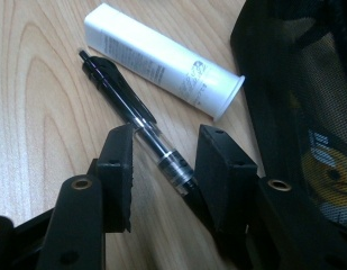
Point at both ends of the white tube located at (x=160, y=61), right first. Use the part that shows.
(x=230, y=102) and (x=85, y=18)
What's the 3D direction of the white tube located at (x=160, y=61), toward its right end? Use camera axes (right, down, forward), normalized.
[0.84, 0.54, -0.06]
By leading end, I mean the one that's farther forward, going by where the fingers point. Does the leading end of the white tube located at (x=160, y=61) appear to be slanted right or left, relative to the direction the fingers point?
Left
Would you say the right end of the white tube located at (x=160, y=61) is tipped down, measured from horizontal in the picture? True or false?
True
